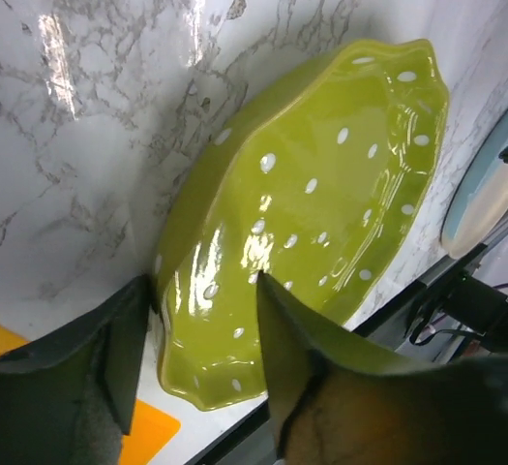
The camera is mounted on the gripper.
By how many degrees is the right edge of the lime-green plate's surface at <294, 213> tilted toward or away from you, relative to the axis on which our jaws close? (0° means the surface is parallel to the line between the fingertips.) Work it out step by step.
Normal (right, down, forward): (0.67, 0.49, -0.56)
Line between the fingertips: (0.99, -0.01, 0.13)
Result: Away by 36 degrees.
